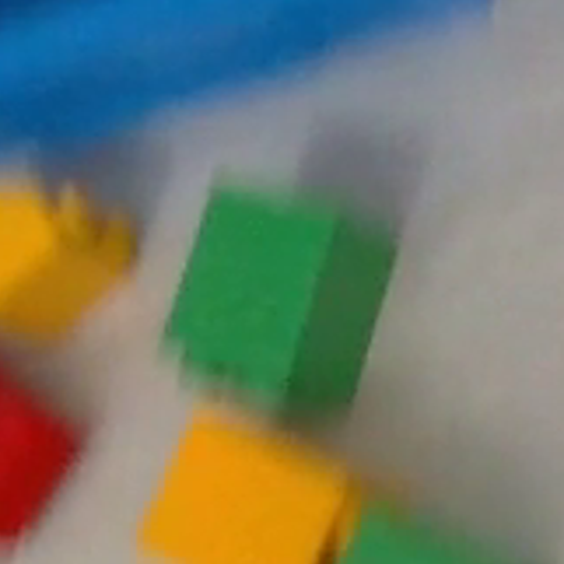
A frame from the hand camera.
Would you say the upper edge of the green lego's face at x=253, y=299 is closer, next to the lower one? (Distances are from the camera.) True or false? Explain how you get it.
Normal (right, down, forward): (-0.44, -0.24, -0.87)
Result: false
